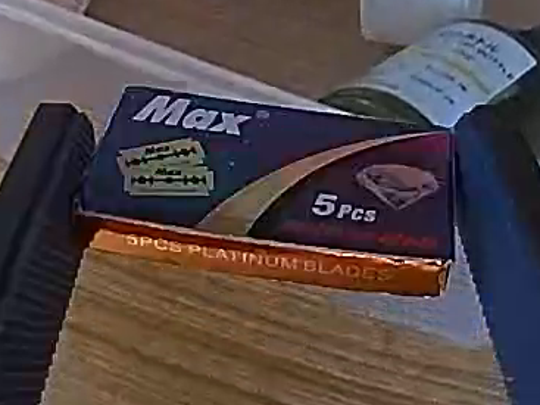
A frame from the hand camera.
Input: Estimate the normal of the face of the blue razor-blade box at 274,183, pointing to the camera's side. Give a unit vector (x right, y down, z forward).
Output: x=0.05, y=-0.62, z=-0.78
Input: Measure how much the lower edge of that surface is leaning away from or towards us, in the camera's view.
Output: towards by 40°
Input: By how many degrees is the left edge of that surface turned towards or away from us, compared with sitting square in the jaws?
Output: towards by 3°
